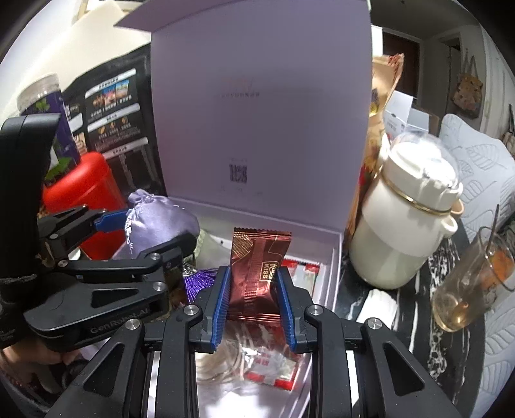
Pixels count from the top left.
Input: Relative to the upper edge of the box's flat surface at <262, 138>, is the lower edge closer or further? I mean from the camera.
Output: Further
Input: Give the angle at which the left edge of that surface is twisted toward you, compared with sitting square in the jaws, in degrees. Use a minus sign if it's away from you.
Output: -22
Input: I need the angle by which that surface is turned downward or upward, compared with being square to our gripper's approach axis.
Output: Down by 21 deg
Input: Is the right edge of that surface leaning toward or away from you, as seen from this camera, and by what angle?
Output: Toward by 20 deg
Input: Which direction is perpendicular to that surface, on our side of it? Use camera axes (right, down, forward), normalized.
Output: x=-0.36, y=0.50, z=-0.79
